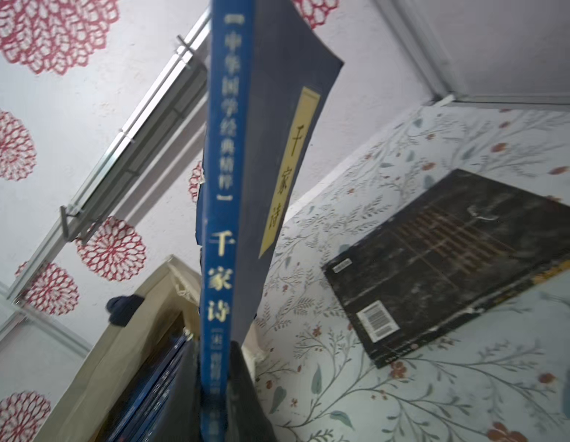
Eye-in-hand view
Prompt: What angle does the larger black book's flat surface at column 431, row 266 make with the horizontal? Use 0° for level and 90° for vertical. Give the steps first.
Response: Normal (right, down, forward): [-0.60, -0.64, -0.47]
Up: [-0.63, -0.64, -0.44]
Result: 3 degrees.

